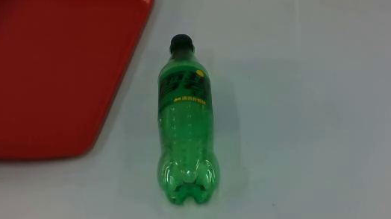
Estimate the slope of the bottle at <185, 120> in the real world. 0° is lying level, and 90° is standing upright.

7°

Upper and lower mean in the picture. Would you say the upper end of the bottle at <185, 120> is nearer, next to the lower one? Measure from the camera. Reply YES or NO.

NO

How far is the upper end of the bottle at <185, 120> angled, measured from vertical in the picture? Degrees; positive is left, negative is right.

2

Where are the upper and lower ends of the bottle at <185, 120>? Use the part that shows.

<182, 34> and <187, 204>

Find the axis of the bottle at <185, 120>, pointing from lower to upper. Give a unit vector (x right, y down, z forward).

[-0.03, -0.78, 0.63]

